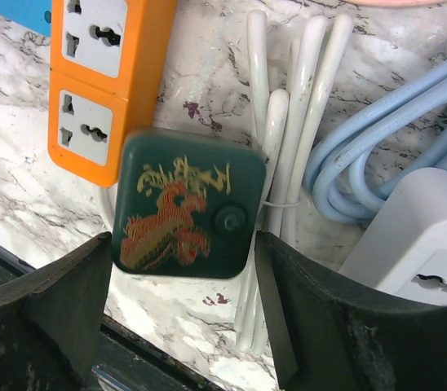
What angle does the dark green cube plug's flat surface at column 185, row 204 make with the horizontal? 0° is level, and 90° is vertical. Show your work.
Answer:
Normal (right, down, forward): [0.24, 0.29, -0.93]
Up: [-0.28, 0.41, -0.87]
Result: 32 degrees
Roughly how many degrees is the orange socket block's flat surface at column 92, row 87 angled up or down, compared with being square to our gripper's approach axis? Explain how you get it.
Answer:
Normal (right, down, forward): [-0.29, 0.41, -0.87]
Fingers: [-0.06, -0.76, 0.65]
Result: up by 24 degrees
